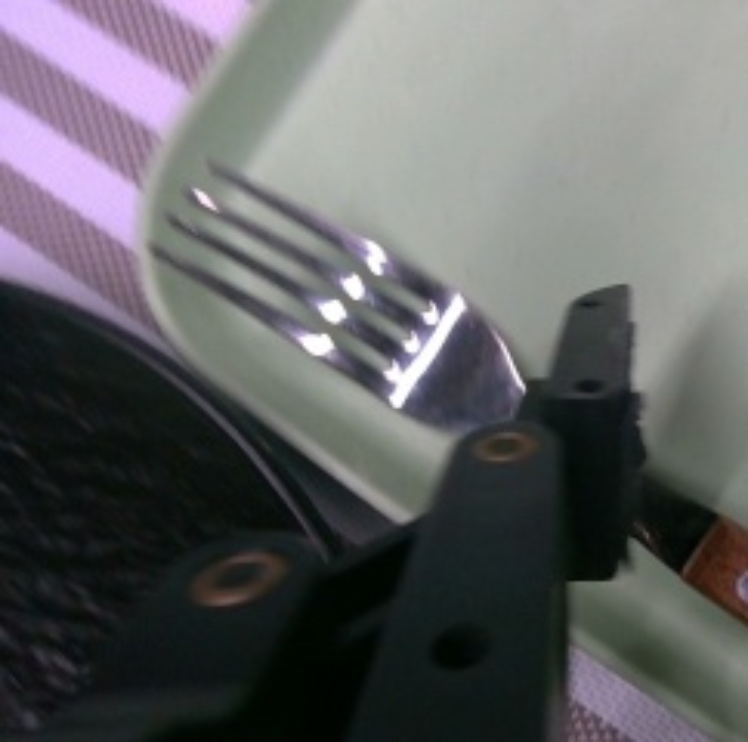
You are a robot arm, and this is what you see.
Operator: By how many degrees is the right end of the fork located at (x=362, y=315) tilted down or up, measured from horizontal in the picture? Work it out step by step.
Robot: Ends: right (x=513, y=410); left (x=179, y=200)
Result: 32° down
